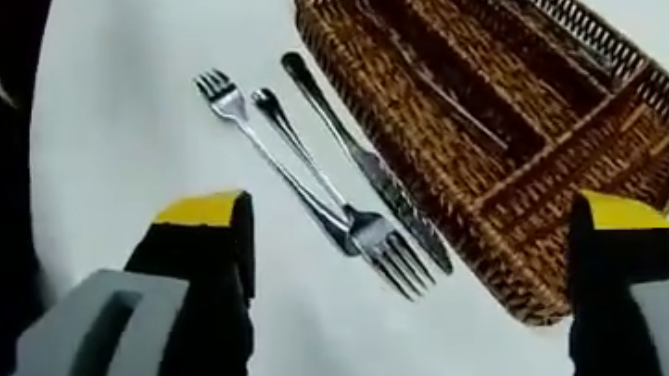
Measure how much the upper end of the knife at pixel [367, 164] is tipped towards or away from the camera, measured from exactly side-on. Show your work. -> Ends: upper [284, 54]; lower [456, 267]
Axis, lower to upper (right, down, forward): [-0.53, -0.76, 0.36]
Result: 24° away from the camera.
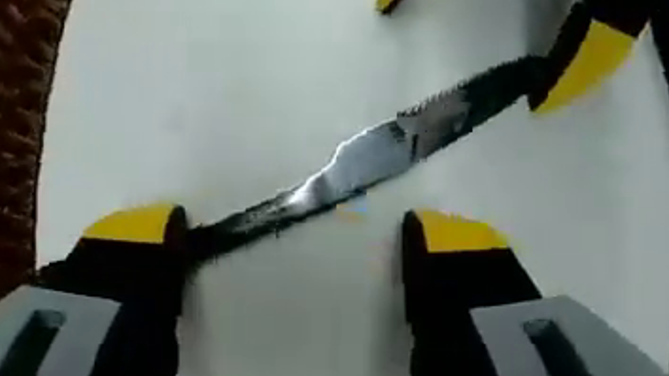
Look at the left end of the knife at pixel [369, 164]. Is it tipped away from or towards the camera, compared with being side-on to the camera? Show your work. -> Ends: left [184, 251]; right [539, 52]
Axis, right to left (right, down, forward): [-0.87, 0.47, -0.11]
Result: Towards the camera.
